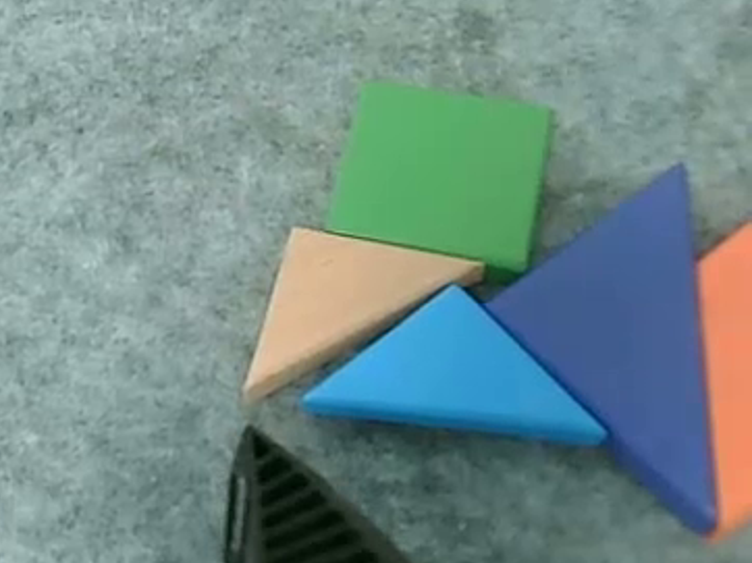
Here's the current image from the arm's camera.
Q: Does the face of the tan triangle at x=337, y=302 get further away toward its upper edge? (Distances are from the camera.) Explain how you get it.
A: Normal (right, down, forward): [0.01, -0.34, -0.94]
Result: Yes.
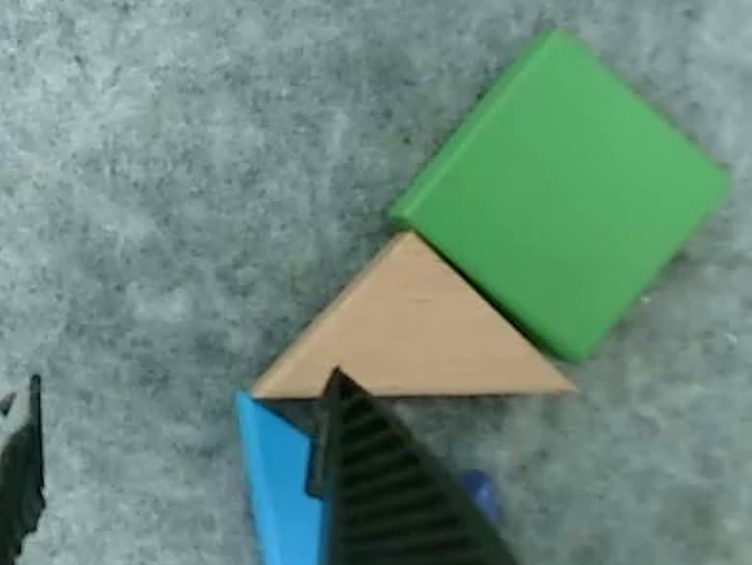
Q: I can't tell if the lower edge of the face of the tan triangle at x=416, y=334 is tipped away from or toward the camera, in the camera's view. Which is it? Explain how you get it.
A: Normal (right, down, forward): [0.17, 0.12, -0.98]
Result: Away.
